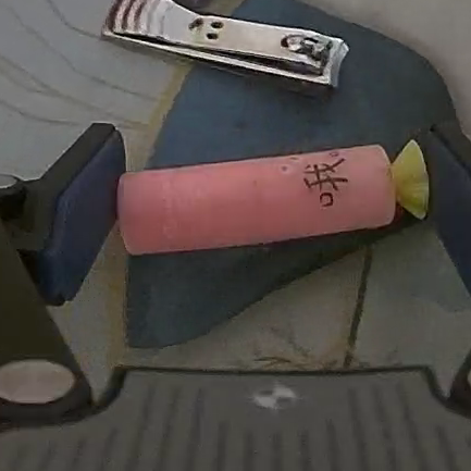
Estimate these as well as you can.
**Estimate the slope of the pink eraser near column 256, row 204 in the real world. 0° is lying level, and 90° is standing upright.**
1 deg

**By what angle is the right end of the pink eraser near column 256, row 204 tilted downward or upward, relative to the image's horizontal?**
6 deg up

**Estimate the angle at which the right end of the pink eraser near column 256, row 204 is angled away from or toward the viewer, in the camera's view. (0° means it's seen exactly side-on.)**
2 deg away

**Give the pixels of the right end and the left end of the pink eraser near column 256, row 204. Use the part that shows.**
column 395, row 185 and column 116, row 217

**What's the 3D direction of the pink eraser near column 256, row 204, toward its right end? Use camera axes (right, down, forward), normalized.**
(0.99, -0.11, 0.01)

